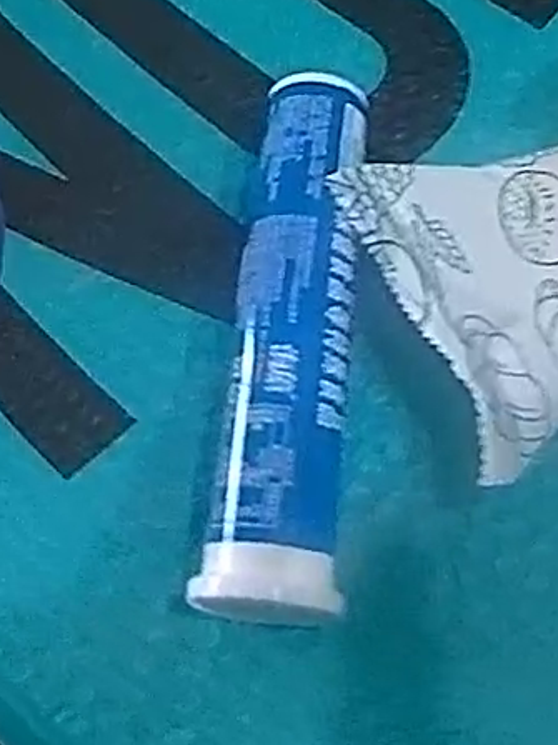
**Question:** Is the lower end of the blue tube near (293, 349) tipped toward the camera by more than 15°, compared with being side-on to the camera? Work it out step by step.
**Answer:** Ends: lower (268, 622); upper (322, 72)
Axis, upper to lower (right, down, forward): (-0.10, 0.92, -0.37)
Result: Yes.

